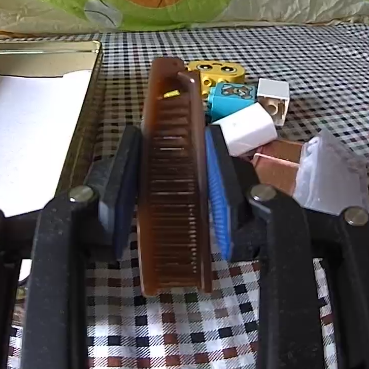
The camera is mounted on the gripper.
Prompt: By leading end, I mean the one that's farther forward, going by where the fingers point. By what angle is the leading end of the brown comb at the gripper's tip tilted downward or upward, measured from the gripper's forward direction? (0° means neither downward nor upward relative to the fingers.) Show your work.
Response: Ends: upper <173, 57>; lower <173, 296>
Axis, lower to upper (right, down, forward): [-0.02, -0.97, 0.25]
Fingers: [-0.05, -0.63, 0.77]
Result: Up by 37°.

